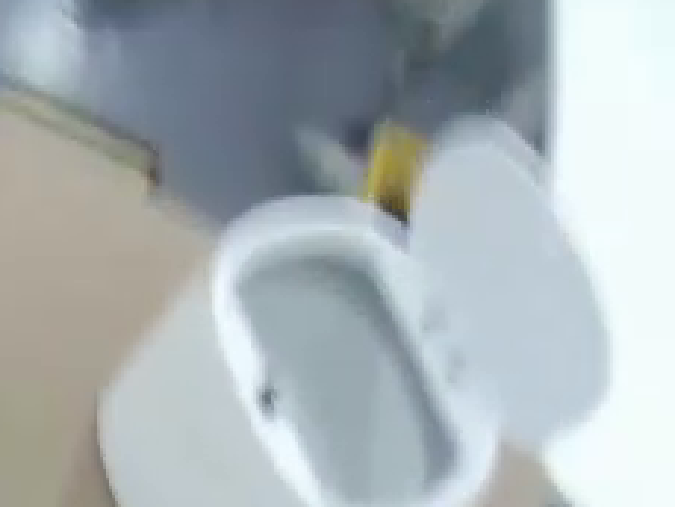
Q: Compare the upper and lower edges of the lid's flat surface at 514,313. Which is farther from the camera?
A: lower
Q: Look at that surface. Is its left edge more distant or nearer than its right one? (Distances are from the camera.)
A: more distant
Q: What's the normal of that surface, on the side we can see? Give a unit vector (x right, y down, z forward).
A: [-0.72, 0.26, -0.65]
